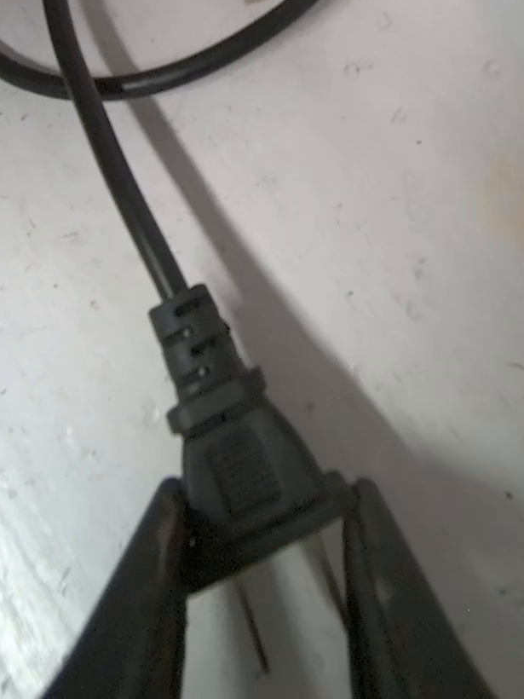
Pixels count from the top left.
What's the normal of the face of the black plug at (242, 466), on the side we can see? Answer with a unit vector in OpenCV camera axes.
[-0.03, -0.14, -0.99]

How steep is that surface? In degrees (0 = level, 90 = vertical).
6°

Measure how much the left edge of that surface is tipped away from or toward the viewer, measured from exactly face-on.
3° away

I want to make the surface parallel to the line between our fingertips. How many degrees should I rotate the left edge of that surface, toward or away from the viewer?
turn it 1° toward the viewer

